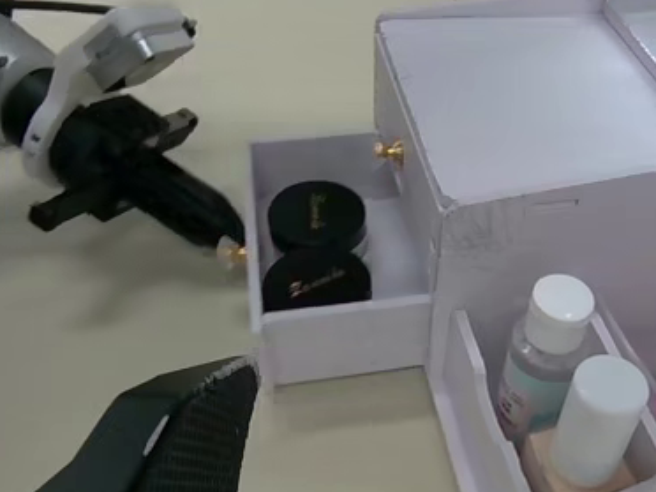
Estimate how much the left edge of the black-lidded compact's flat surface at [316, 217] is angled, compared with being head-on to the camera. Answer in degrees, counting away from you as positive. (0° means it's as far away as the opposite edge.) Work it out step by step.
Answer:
Normal (right, down, forward): (-0.02, -0.71, -0.70)
Result: 2
